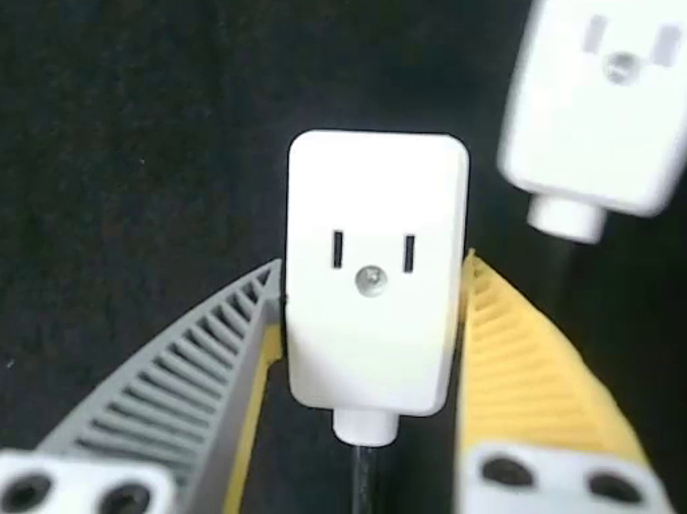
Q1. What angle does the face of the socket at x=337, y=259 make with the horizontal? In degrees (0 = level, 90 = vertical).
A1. 5°

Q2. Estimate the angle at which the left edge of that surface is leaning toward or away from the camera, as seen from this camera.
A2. away from the camera by 7°

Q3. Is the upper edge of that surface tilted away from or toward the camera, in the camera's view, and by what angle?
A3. toward the camera by 8°

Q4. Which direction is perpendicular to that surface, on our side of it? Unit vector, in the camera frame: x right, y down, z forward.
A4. [-0.11, 0.14, -0.98]

